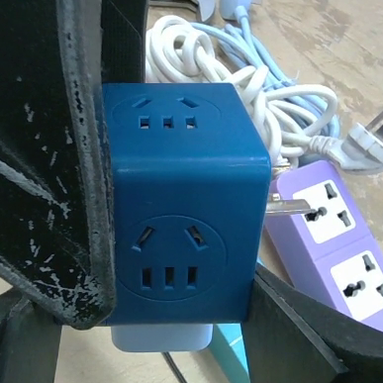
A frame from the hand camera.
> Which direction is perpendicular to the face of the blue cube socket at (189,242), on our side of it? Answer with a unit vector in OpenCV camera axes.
x=0.12, y=0.48, z=-0.87
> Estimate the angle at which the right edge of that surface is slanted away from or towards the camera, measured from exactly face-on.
away by 8 degrees
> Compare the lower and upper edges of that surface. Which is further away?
lower
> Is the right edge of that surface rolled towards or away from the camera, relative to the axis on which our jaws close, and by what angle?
away by 3 degrees
